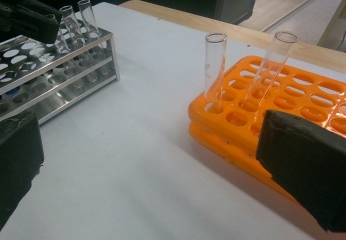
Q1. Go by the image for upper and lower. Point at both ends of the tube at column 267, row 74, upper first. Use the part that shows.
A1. column 289, row 32 and column 249, row 111

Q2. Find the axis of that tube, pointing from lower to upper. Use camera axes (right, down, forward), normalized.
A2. [-0.04, -0.48, -0.88]

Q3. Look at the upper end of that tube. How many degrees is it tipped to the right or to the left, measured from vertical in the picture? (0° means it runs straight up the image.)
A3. right by 27 degrees

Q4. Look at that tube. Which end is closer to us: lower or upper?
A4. upper

